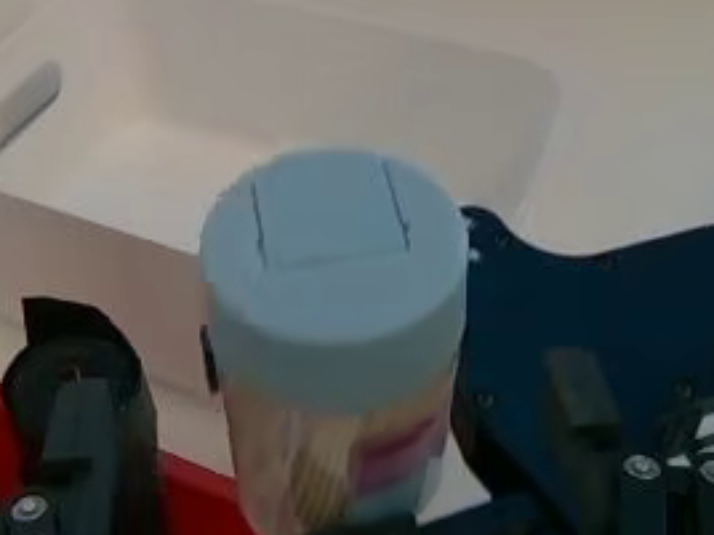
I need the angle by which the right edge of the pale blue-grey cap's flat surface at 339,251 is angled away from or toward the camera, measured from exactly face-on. 3 degrees toward.
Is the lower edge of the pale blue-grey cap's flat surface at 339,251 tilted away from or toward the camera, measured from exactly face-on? Toward.
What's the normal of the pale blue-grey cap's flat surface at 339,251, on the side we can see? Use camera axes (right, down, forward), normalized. (-0.03, -0.63, -0.78)
